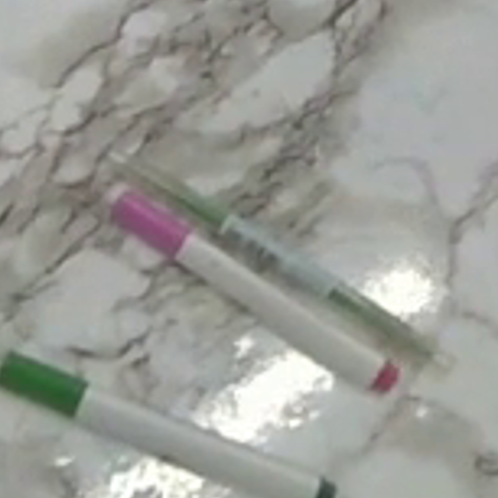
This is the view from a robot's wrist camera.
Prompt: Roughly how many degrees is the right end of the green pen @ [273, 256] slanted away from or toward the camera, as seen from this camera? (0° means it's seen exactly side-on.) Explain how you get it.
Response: Ends: right [433, 354]; left [118, 161]
Axis, left to right (right, down, forward): x=0.86, y=0.51, z=-0.04
Result: toward by 1 degree

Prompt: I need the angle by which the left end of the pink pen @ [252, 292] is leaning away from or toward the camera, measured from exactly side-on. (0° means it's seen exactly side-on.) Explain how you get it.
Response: Ends: left [115, 199]; right [394, 387]
Axis, right to left (right, down, forward): x=-0.84, y=-0.55, z=0.05
Result: away by 2 degrees

